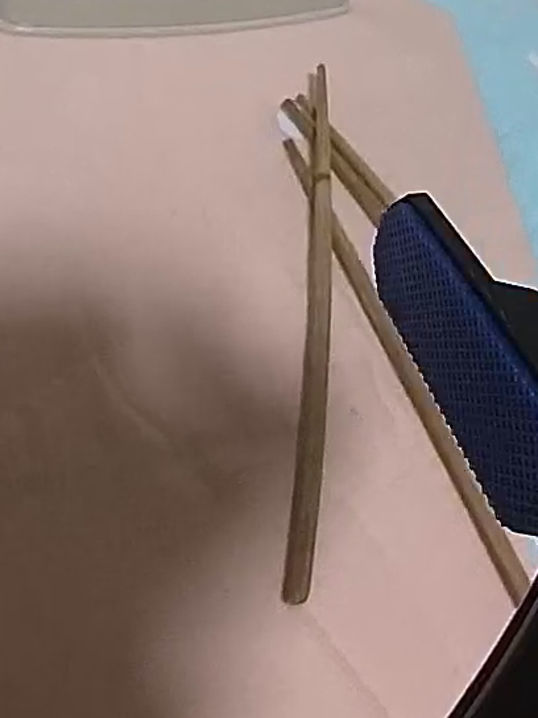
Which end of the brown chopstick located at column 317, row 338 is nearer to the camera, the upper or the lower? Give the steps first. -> Ends: upper column 319, row 66; lower column 293, row 605
Axis, lower to upper (right, down, forward): (0.05, -0.89, 0.45)
Result: the lower end
